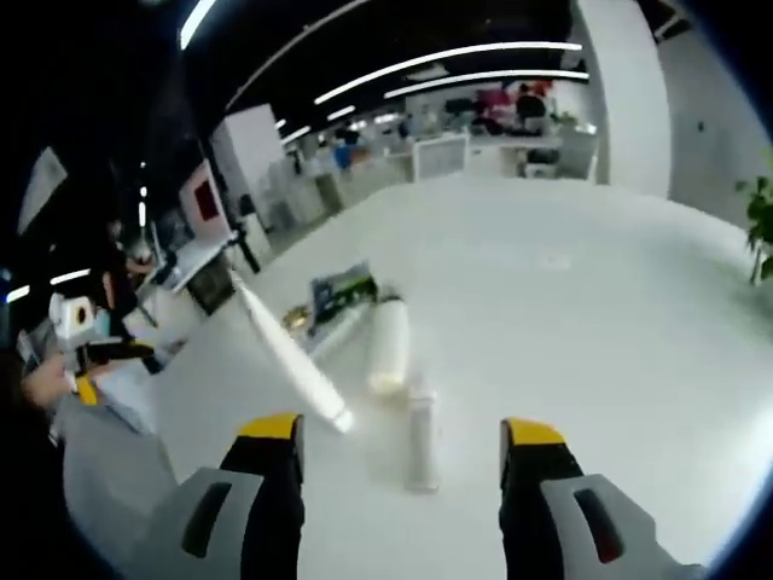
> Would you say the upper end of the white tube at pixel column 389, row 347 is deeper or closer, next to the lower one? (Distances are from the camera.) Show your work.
Ends: upper column 390, row 298; lower column 388, row 396
Axis, lower to upper (right, down, forward): [0.03, -0.59, 0.81]
Result: deeper
